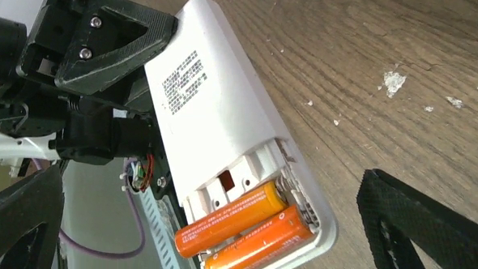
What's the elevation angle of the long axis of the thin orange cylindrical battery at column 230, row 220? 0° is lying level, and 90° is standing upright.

20 deg.

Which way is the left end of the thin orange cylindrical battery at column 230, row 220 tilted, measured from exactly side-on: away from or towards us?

Away.

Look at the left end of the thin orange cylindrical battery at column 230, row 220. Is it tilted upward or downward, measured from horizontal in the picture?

Down.

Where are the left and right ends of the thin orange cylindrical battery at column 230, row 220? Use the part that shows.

column 177, row 248 and column 280, row 192

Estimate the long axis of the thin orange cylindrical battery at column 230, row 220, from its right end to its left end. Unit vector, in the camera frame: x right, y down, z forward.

x=-0.81, y=0.51, z=0.30

